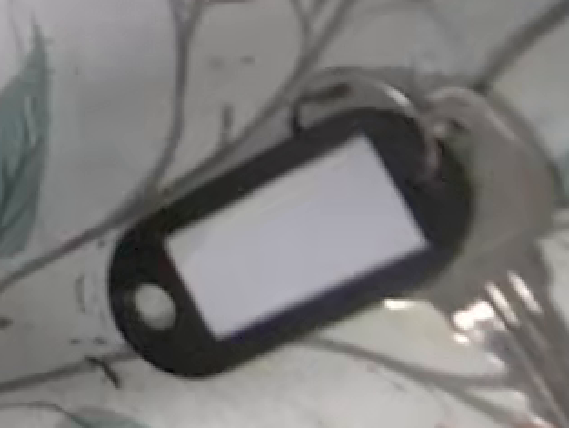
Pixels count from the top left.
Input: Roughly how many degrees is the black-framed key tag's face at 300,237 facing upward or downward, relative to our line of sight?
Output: 11° down
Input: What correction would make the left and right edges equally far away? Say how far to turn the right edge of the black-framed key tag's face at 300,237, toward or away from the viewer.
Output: Turn it 15° away from the viewer
